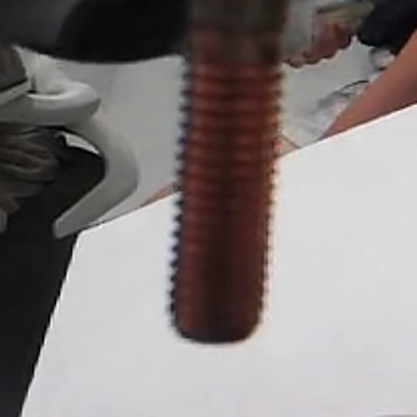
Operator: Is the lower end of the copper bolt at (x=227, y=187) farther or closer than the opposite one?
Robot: farther
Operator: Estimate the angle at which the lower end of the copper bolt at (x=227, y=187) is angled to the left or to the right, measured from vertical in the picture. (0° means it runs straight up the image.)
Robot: 7 degrees to the left
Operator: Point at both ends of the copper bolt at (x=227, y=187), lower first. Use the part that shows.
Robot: (x=208, y=343) and (x=246, y=29)
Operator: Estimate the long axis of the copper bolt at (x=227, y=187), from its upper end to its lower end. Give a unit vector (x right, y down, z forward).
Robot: x=-0.11, y=0.95, z=0.28
